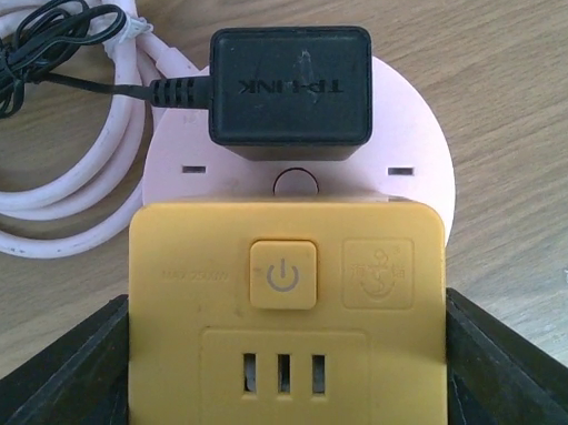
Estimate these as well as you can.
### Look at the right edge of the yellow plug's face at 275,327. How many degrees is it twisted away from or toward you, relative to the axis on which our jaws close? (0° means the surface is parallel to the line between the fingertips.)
2° toward

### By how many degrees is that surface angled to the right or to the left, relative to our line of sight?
4° left

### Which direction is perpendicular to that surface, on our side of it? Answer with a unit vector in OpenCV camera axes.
x=-0.05, y=0.06, z=-1.00

